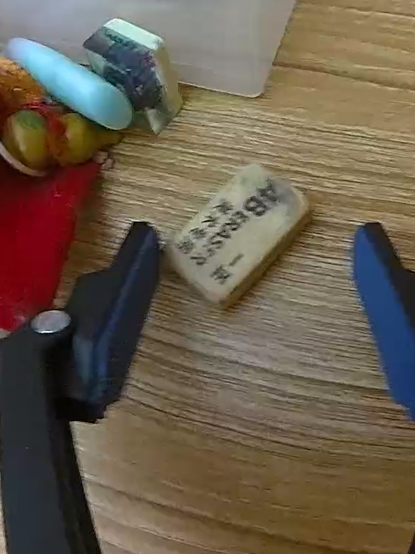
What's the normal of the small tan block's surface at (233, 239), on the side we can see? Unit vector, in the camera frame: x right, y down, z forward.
[-0.14, -0.18, -0.97]
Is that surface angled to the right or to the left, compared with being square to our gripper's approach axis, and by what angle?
Left by 4 deg
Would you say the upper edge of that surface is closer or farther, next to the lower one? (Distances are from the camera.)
Farther
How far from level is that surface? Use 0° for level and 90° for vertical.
6 deg
